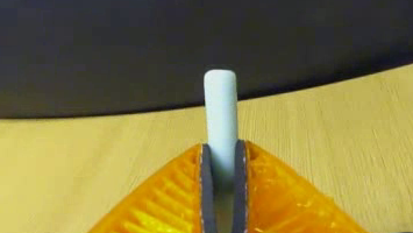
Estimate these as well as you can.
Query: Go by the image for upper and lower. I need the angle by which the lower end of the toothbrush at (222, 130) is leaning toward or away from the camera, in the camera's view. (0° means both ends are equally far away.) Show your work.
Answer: Ends: lower (222, 191); upper (222, 69)
Axis, upper to lower (right, down, forward): [-0.01, 0.99, -0.12]
Result: Toward by 4°.
